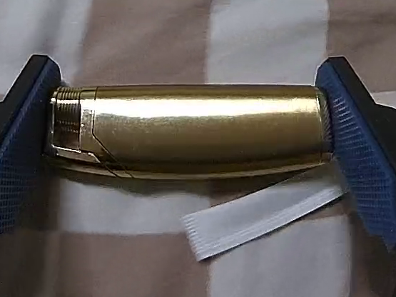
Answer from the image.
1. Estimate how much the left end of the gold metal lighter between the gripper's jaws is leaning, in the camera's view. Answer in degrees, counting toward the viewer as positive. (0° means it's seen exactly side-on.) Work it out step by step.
Ends: left [47, 130]; right [329, 126]
Axis, right to left (right, down, forward): x=-1.00, y=0.02, z=-0.06
Result: 3
